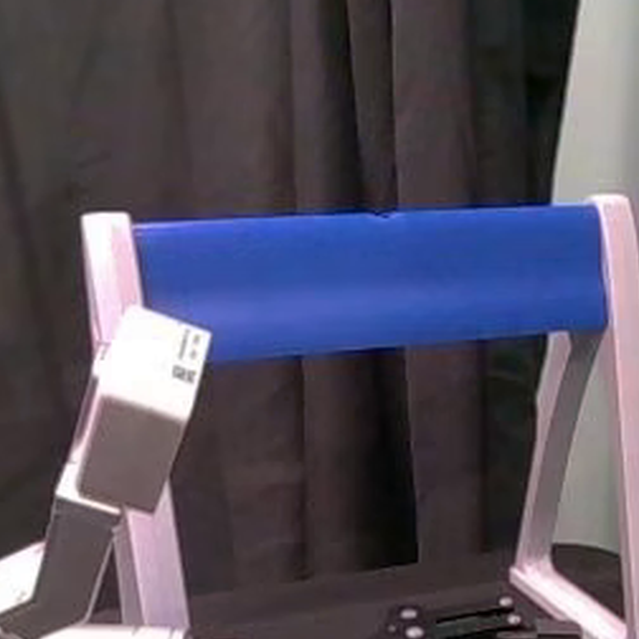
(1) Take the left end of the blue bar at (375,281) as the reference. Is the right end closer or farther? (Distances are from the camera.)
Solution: farther
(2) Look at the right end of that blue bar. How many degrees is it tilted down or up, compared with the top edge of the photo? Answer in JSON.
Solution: {"direction": "up", "degrees": 4}
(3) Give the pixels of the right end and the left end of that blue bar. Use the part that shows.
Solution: (608,267) and (142,297)
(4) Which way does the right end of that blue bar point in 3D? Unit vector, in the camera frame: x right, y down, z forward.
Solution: (0.94, -0.08, 0.33)
